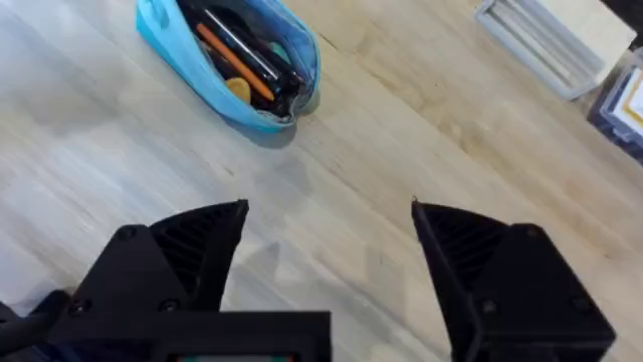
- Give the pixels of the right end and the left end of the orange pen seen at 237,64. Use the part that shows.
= 273,100 and 197,24
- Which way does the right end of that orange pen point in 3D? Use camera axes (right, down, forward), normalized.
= x=0.71, y=0.70, z=0.09
